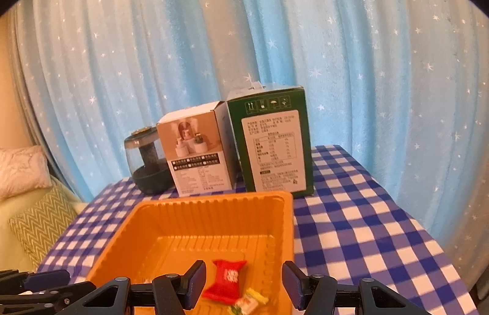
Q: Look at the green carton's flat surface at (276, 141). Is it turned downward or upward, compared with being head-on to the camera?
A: Downward
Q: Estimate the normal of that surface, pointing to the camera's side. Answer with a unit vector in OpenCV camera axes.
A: (0.03, 0.35, -0.94)
